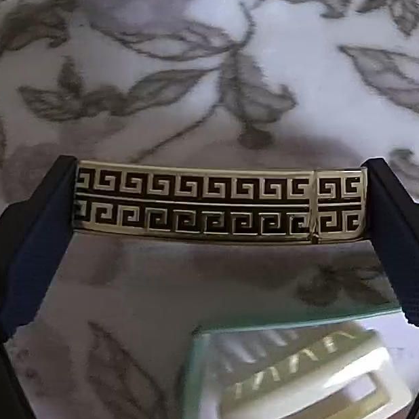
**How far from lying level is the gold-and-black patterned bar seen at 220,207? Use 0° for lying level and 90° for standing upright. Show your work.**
Ends: right 366,204; left 74,196
Axis, left to right (right, down, forward): x=1.00, y=0.03, z=-0.05
Up: x=-0.12, y=-0.11, z=-0.99
Result: 4°

